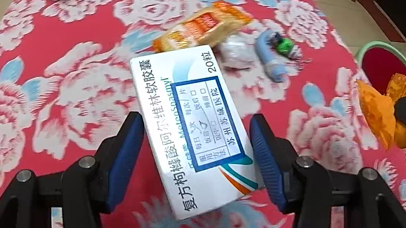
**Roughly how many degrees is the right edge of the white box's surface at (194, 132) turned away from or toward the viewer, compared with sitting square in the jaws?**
12° away from the viewer.

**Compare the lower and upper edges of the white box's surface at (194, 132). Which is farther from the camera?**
The upper edge.

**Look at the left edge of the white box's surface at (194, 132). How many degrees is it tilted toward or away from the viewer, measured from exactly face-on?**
12° toward the viewer.

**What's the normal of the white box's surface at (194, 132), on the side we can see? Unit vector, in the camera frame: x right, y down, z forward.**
[0.24, -0.28, -0.93]

